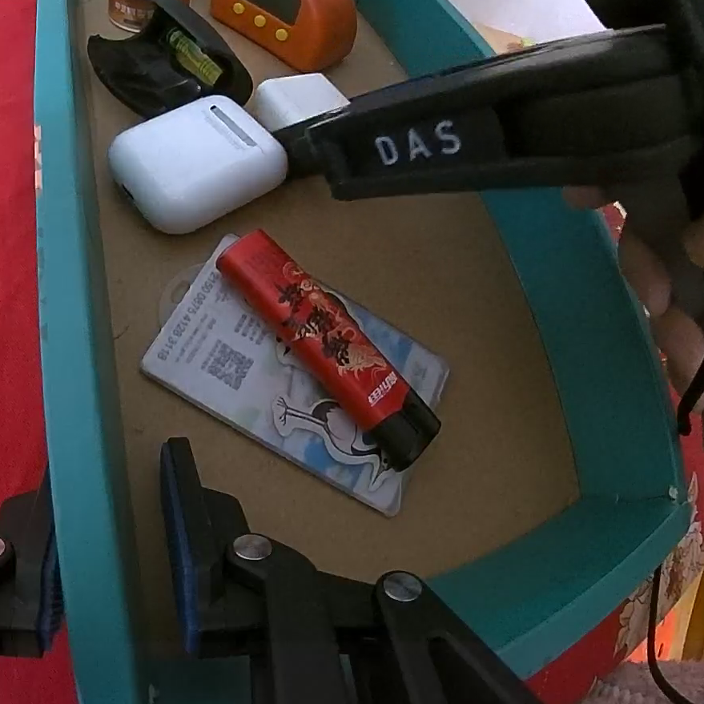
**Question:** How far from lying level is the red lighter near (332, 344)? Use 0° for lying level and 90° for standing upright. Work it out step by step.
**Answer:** Ends: upper (235, 240); lower (423, 453)
Axis, lower to upper (right, down, forward): (-0.67, -0.74, -0.01)
Up: (0.40, -0.36, -0.84)
Result: 0 deg

